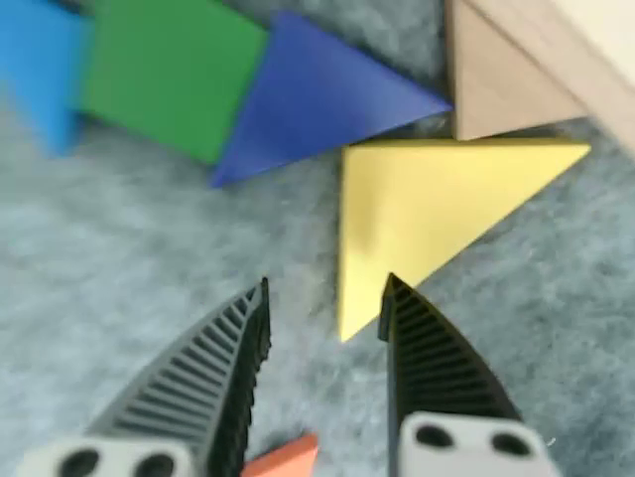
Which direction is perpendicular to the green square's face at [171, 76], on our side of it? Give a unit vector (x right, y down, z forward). x=0.09, y=0.49, z=-0.87
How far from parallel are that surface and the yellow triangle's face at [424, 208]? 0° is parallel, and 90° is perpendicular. 1°.
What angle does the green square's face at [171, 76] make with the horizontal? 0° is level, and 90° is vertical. 0°.
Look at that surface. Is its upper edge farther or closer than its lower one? Closer.
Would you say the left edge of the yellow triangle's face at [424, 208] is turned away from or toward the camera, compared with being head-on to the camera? Toward the camera.
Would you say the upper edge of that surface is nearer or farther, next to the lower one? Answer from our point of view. Nearer.
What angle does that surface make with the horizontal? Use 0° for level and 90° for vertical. 1°.
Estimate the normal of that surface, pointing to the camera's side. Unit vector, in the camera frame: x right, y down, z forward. x=0.08, y=0.50, z=-0.86
